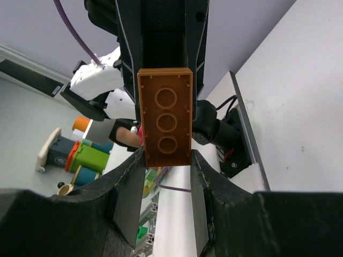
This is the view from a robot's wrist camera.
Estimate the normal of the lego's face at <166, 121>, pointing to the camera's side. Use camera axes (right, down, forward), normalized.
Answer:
[0.03, 0.45, -0.89]
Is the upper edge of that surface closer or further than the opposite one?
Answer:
Closer
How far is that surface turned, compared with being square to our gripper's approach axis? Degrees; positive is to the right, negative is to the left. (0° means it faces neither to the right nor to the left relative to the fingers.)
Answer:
4
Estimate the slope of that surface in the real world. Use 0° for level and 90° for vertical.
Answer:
88°
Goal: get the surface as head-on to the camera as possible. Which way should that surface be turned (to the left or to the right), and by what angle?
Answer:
Turn it 1° to the left
